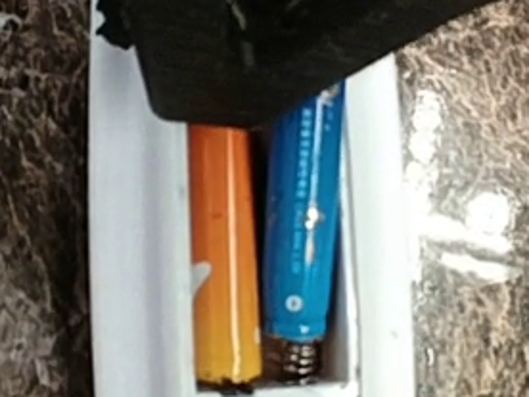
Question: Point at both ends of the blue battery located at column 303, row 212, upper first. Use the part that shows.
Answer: column 315, row 82 and column 289, row 342

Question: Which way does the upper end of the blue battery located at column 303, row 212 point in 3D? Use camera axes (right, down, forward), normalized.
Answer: (0.10, -0.99, 0.08)

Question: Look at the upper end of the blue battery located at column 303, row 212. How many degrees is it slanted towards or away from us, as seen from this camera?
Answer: 4 degrees away from us

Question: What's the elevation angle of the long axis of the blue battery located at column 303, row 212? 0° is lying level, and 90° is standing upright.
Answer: 5 degrees

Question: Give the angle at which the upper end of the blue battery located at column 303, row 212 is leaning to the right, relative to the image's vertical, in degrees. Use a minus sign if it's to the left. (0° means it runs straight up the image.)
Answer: 6

